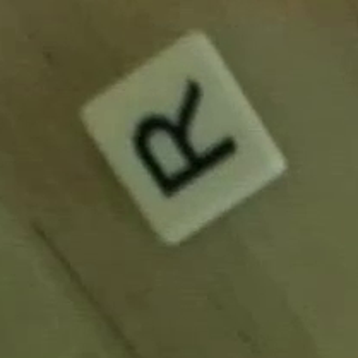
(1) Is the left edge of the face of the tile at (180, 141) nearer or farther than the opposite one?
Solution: farther
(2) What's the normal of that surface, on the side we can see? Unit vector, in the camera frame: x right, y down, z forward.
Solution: [-0.27, -0.07, -0.96]
